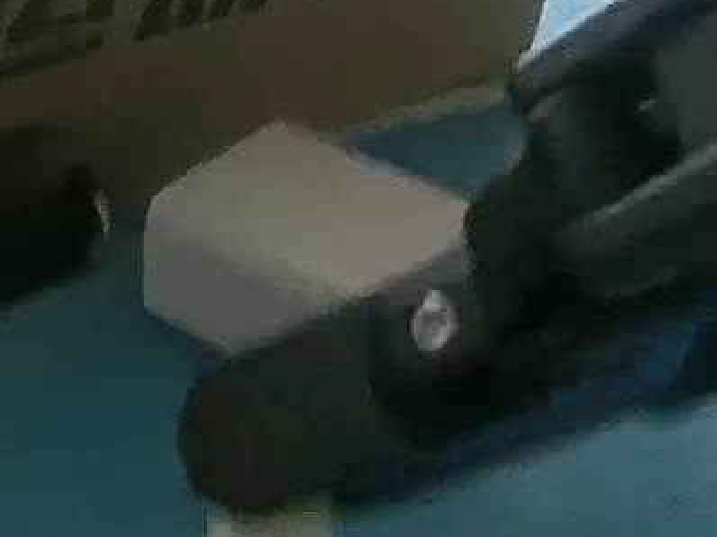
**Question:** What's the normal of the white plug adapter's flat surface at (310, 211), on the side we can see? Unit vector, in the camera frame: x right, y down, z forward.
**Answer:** x=0.13, y=-0.82, z=-0.55

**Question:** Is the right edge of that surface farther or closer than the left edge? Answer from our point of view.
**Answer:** farther

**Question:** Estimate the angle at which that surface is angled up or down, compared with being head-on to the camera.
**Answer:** 58 deg up

